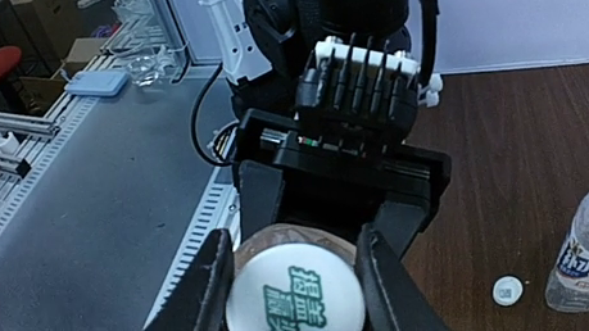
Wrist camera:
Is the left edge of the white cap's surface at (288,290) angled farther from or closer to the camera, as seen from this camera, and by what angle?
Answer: Farther by 4 degrees
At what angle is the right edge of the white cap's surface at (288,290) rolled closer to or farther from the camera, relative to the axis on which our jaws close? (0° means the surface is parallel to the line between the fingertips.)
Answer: Closer by 3 degrees
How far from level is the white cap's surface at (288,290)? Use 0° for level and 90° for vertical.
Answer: 24 degrees
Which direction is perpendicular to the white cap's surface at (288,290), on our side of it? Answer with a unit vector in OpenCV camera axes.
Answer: x=-0.06, y=-0.32, z=-0.95
